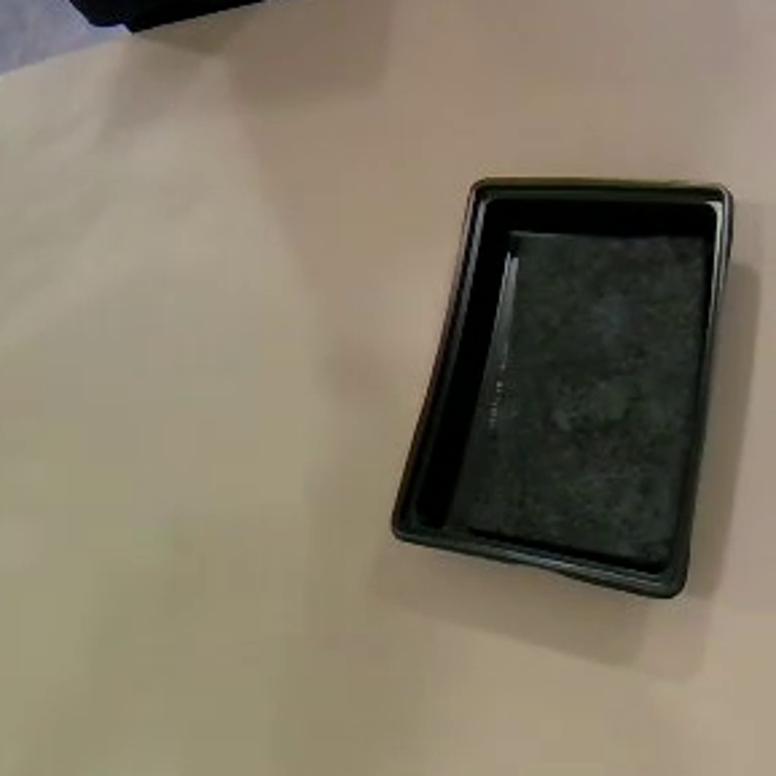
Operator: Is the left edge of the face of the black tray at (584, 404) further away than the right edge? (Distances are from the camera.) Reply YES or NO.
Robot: YES
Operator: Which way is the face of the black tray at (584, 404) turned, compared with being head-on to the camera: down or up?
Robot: up
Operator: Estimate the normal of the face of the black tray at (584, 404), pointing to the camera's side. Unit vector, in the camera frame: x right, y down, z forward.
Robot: (-0.43, -0.45, -0.79)
